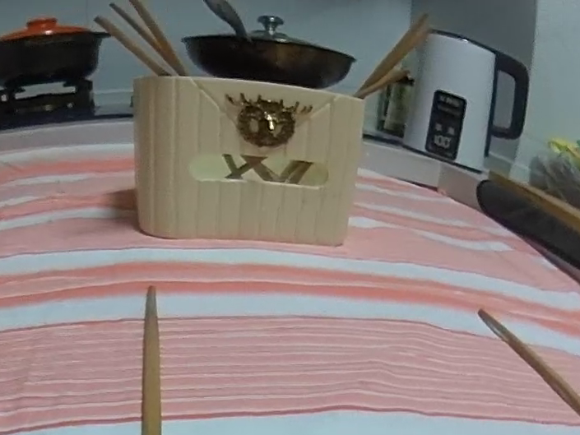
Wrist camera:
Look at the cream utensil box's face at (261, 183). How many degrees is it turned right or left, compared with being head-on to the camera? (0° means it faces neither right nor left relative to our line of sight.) right by 15°
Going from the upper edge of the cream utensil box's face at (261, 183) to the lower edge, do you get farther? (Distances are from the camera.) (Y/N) Y
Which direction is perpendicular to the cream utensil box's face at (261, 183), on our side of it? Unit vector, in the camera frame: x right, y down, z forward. x=0.29, y=0.26, z=-0.92
